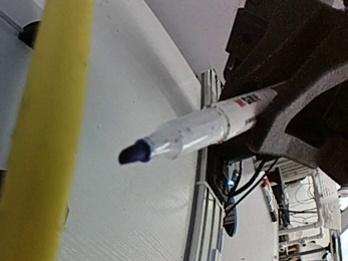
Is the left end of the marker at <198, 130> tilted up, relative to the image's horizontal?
Nope
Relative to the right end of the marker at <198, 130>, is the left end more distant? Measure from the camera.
Nope
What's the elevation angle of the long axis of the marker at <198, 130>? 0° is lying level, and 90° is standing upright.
18 degrees
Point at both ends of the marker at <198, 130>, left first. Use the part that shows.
<118, 160> and <278, 96>
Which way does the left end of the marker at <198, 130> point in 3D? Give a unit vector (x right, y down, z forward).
(-0.63, 0.22, -0.74)
